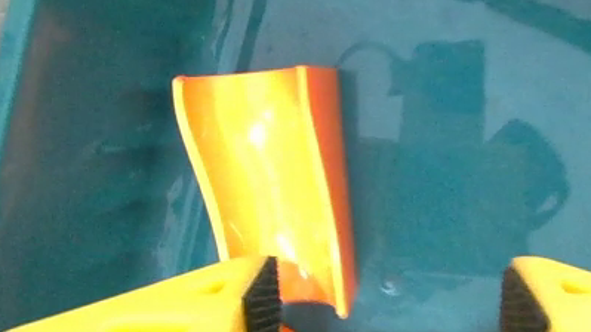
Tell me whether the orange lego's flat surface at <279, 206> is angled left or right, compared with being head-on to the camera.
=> left
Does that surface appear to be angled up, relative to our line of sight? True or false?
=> false
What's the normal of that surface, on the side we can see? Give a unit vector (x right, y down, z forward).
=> x=-0.17, y=0.43, z=-0.89
